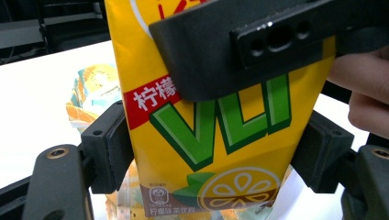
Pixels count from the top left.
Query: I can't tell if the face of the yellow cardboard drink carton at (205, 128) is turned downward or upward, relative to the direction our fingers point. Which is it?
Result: Down.
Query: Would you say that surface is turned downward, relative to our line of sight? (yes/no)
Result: Yes.
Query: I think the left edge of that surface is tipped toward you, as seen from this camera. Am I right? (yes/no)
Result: Yes.
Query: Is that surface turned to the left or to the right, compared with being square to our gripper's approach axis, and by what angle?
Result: Right by 7 degrees.
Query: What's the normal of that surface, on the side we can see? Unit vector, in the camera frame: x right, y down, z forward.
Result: [0.12, 0.53, -0.84]
